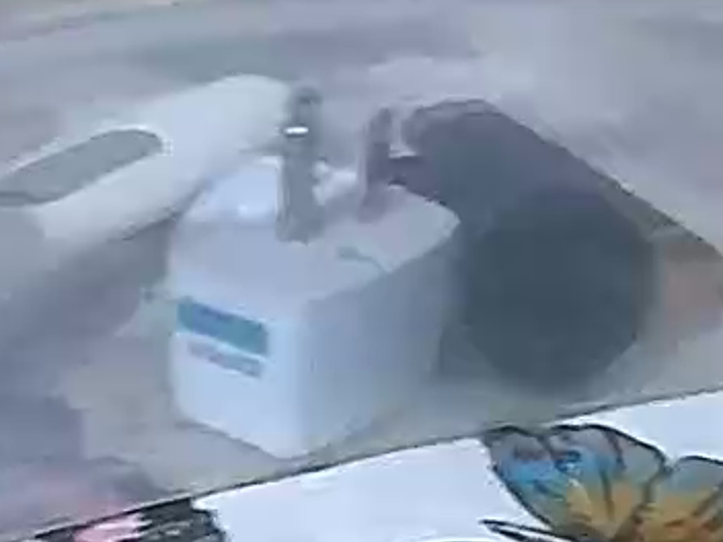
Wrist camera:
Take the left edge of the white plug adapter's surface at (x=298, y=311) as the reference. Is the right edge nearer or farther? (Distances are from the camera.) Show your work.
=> Normal (right, down, forward): (0.38, 0.53, -0.76)
Result: farther
